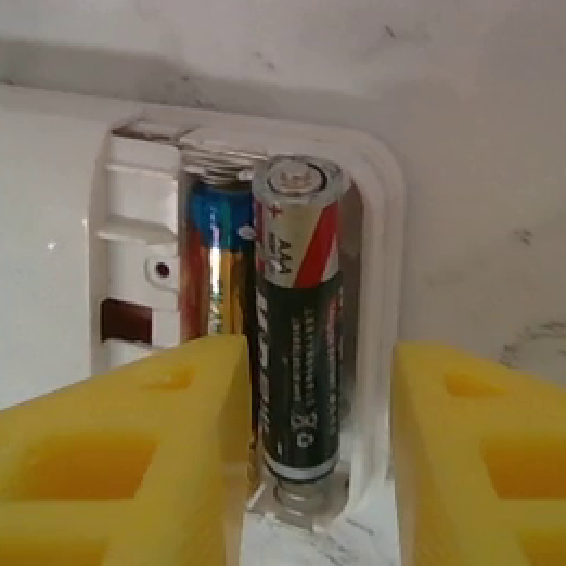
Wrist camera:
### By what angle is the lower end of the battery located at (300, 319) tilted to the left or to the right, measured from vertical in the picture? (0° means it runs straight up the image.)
0 degrees

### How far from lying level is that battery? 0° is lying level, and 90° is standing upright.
8 degrees

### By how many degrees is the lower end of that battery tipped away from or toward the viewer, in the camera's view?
Away from the viewer by 34 degrees

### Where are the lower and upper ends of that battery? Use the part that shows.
(300, 499) and (299, 157)

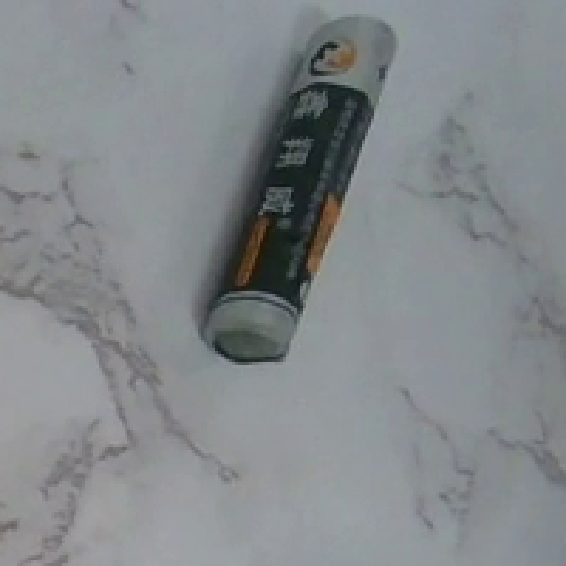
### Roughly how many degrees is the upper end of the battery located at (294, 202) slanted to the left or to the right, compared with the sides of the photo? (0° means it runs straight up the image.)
To the right by 20 degrees

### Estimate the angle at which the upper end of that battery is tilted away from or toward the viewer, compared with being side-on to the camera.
Away from the viewer by 38 degrees

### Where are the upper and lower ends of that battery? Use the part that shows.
(361, 19) and (237, 361)

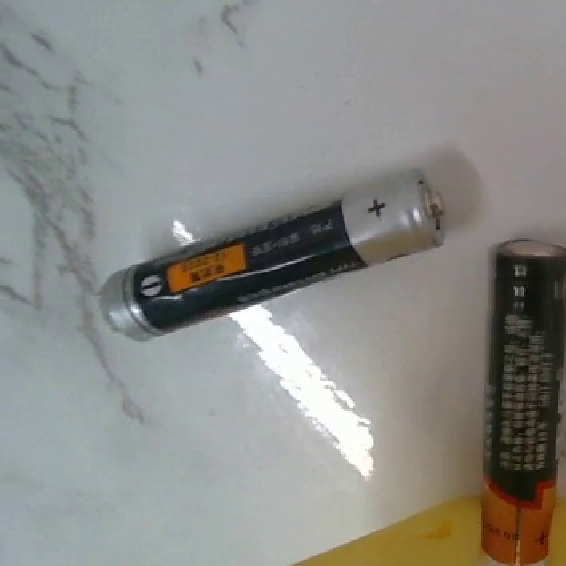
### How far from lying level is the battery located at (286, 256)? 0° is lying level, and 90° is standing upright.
4 degrees

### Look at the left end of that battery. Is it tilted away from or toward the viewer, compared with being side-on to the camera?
Away from the viewer

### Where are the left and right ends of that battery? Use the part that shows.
(105, 318) and (442, 202)

